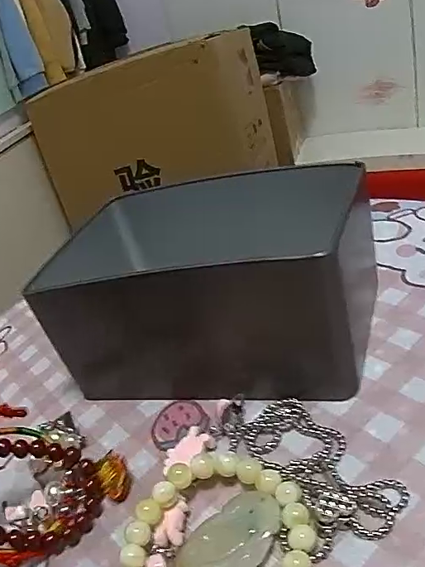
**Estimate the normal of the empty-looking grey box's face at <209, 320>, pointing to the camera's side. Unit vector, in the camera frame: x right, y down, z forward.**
[-0.32, 0.56, -0.77]

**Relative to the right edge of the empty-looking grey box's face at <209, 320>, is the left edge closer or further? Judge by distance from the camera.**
further

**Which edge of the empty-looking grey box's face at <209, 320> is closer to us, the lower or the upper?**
upper

